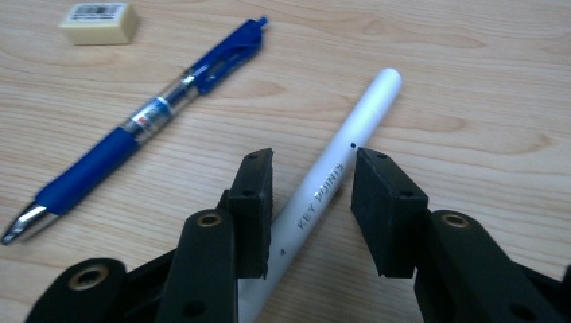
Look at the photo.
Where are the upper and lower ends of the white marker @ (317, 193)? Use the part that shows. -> (392, 69) and (238, 321)
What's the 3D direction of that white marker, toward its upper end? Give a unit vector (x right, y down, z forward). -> [0.53, -0.75, 0.40]
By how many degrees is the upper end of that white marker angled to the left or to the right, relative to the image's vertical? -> 31° right
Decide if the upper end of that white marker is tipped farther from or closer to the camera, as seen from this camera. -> farther
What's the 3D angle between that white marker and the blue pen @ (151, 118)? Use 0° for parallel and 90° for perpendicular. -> 5°
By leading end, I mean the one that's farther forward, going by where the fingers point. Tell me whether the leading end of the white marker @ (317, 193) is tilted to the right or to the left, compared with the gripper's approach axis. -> right
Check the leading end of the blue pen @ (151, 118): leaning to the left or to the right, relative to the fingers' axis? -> right
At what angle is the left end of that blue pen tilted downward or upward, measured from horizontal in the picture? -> 40° down
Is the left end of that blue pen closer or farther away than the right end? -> closer
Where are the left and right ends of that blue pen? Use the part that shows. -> (2, 242) and (268, 22)
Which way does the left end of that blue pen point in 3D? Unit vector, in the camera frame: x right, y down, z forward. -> [-0.59, 0.70, -0.40]
